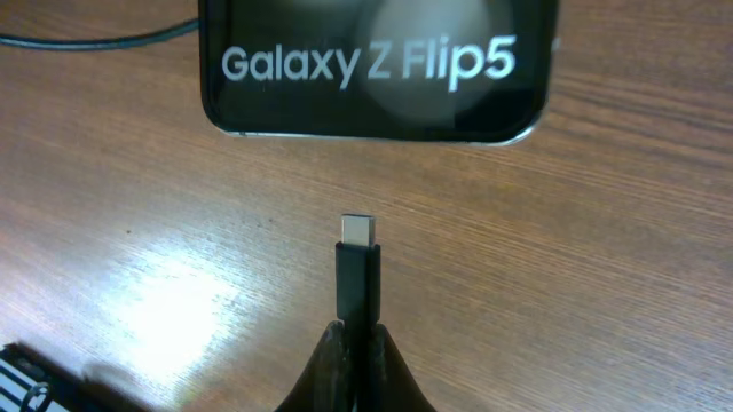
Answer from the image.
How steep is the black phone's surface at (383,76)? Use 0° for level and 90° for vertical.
10 deg.

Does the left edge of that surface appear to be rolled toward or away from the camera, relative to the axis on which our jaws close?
Away from the camera.

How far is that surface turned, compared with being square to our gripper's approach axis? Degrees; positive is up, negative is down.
16

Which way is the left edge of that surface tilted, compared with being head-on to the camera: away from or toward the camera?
Away from the camera.

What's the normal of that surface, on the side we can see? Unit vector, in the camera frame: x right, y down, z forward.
x=-0.29, y=0.15, z=-0.94

